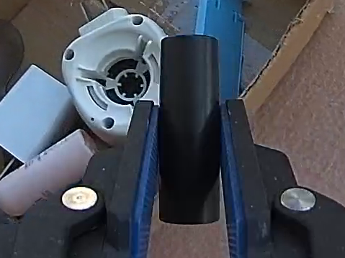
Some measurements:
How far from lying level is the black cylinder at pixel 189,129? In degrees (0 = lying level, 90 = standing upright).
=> 15 degrees.
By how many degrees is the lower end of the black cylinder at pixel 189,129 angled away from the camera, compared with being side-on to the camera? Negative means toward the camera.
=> 1
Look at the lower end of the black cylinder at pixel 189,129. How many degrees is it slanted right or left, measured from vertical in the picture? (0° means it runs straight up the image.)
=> 1 degree left.
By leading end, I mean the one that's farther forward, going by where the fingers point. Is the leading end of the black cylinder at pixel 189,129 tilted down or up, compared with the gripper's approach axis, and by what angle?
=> 59 degrees up.
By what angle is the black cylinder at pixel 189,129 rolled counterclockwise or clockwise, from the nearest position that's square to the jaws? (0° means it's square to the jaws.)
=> 1 degree clockwise.
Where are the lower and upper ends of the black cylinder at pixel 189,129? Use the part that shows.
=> 188,223 and 190,35
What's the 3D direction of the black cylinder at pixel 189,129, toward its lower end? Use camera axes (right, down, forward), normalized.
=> [-0.02, 1.00, 0.01]
